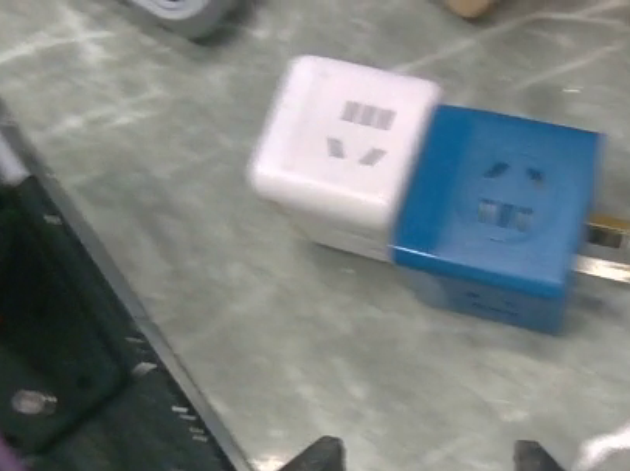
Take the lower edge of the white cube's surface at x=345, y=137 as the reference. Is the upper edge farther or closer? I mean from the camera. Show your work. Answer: Normal (right, down, forward): [-0.33, -0.36, -0.87]
Result: Farther
